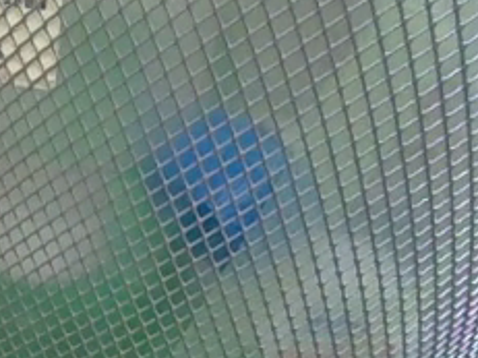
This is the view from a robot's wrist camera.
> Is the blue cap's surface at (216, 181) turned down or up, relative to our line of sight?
down
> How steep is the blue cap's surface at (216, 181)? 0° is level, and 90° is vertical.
86 degrees
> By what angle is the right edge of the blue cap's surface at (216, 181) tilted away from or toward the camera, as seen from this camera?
7 degrees away
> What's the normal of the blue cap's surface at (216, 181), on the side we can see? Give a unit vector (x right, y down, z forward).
[0.13, 0.51, -0.85]
